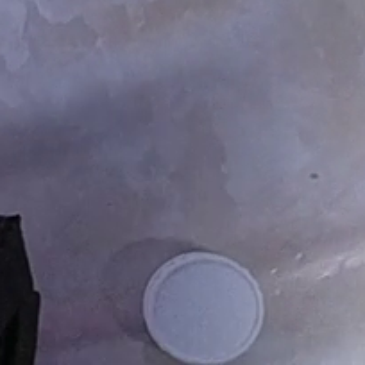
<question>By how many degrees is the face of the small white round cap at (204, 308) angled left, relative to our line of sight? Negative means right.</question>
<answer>-8</answer>
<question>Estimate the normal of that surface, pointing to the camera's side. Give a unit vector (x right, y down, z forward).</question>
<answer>(0.10, -0.22, -0.97)</answer>
